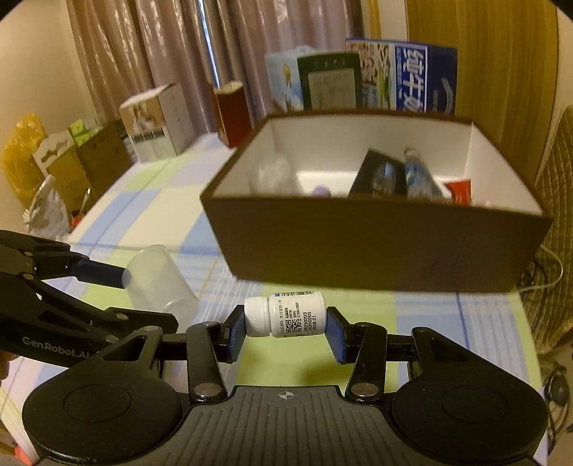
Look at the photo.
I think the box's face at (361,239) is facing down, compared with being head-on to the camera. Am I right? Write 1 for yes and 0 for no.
1

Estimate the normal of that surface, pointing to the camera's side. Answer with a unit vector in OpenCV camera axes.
(-0.21, 0.67, -0.71)

